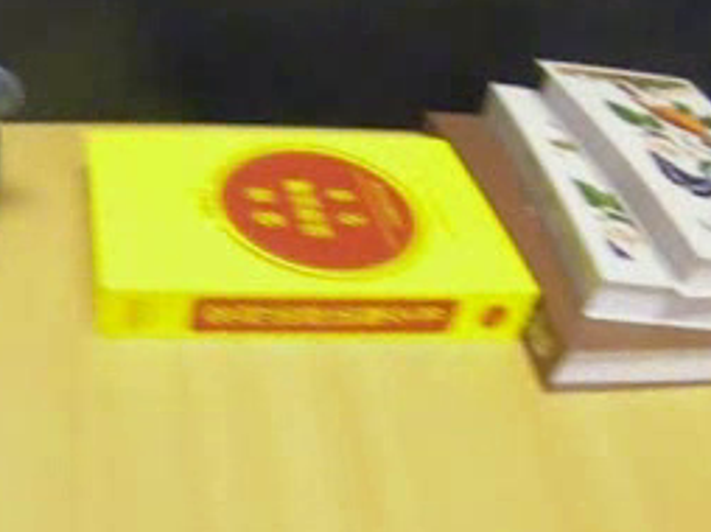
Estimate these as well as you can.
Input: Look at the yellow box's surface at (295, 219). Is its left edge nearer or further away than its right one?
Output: Nearer
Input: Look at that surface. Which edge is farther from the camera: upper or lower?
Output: Upper
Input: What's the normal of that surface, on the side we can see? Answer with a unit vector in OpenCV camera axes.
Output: (0.23, -0.76, -0.61)
